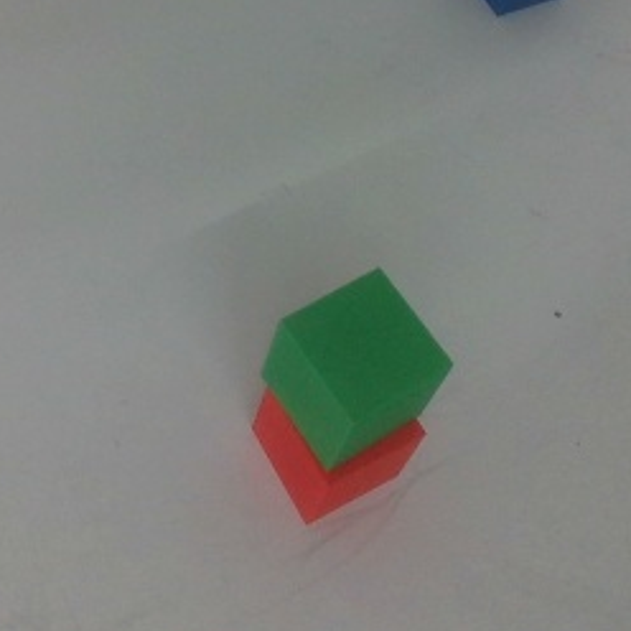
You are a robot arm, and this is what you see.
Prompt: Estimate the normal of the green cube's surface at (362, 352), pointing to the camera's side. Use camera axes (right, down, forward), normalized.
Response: (0.13, -0.40, -0.91)

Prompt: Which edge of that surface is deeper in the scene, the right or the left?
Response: the right edge

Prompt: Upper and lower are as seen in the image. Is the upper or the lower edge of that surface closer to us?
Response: the lower edge

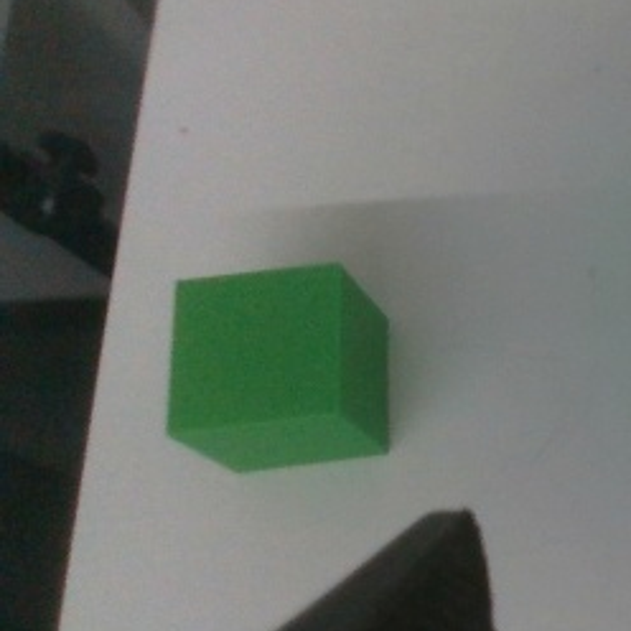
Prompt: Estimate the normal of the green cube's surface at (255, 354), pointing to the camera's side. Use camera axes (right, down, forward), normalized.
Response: (-0.31, -0.31, -0.90)

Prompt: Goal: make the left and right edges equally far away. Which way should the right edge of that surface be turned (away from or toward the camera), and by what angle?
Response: turn it 22 degrees away from the camera

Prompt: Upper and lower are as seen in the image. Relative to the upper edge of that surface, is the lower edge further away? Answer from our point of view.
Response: no

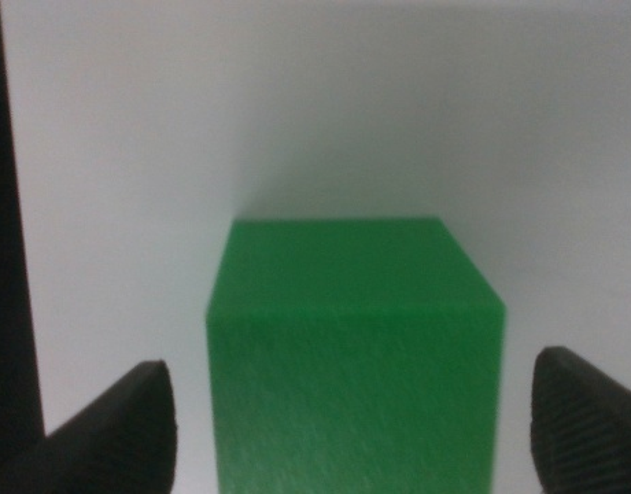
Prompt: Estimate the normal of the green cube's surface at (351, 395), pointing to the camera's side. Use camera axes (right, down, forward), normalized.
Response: (0.04, 0.26, -0.97)

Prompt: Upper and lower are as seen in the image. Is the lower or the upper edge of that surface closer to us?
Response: the upper edge

